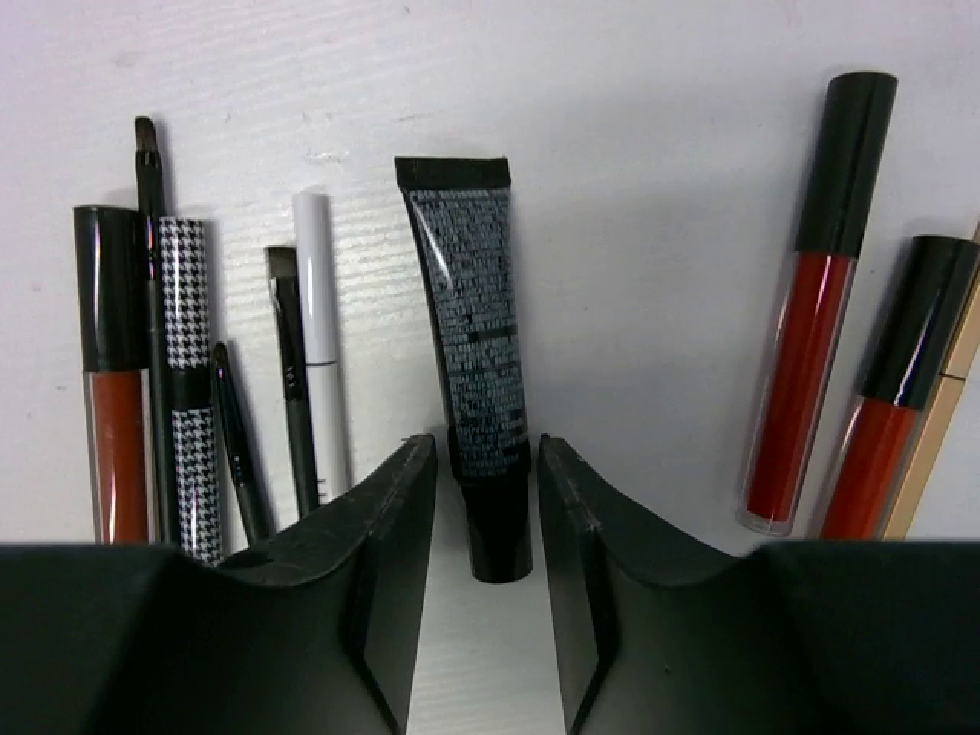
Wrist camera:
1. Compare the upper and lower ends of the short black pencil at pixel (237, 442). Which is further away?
lower
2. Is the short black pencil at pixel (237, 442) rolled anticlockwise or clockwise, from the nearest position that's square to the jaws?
anticlockwise
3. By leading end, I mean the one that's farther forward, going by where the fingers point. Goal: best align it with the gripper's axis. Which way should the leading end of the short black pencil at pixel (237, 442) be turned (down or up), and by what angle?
turn it 50 degrees down
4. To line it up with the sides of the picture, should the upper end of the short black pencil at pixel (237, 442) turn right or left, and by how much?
turn it 13 degrees right
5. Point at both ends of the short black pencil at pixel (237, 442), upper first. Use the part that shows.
(214, 343) and (261, 543)
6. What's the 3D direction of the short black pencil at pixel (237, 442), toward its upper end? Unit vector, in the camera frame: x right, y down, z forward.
(-0.16, -0.98, -0.15)
